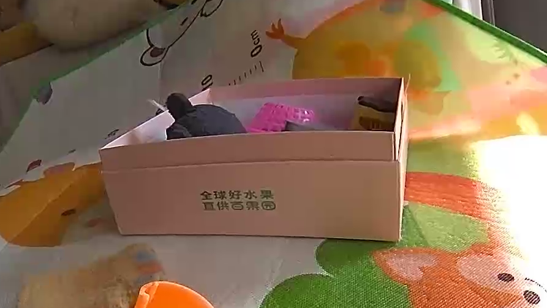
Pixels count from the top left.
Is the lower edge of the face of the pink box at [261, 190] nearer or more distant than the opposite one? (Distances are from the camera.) More distant.
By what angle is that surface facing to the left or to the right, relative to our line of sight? 19 deg to the left.
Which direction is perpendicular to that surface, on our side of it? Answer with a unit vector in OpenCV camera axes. [-0.28, 0.29, -0.91]
